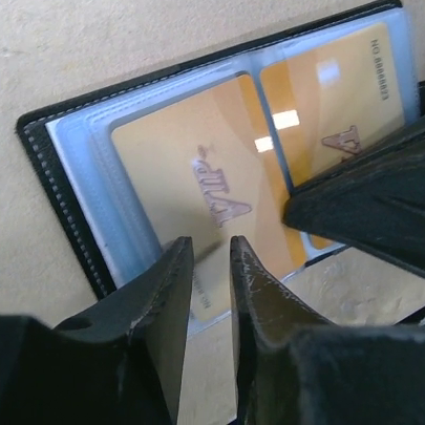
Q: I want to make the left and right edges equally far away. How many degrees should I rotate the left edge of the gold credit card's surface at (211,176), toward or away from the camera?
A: Turn it away from the camera by 19 degrees.
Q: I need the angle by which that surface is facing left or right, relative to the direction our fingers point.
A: Right by 24 degrees.
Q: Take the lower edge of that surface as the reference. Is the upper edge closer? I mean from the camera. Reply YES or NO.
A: YES
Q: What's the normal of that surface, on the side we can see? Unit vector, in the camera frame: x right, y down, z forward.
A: [0.32, 0.30, -0.90]
